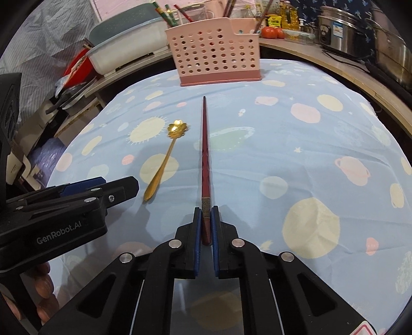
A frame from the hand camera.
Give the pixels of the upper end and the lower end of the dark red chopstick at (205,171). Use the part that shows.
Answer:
(204,96) and (207,245)
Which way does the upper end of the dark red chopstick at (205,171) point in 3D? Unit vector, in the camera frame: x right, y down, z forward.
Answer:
(-0.01, -0.75, 0.67)
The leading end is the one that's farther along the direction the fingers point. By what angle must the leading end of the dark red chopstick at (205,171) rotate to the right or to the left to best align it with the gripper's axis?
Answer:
Turn it right by 1 degree.
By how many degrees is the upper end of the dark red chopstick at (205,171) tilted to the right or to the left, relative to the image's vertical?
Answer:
Left by 1 degree.
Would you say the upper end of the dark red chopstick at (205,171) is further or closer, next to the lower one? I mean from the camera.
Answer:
Further.
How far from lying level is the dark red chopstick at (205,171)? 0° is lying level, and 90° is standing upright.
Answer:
2 degrees.
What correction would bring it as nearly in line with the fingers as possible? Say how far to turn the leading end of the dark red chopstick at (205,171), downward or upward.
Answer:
Turn it down by 36 degrees.
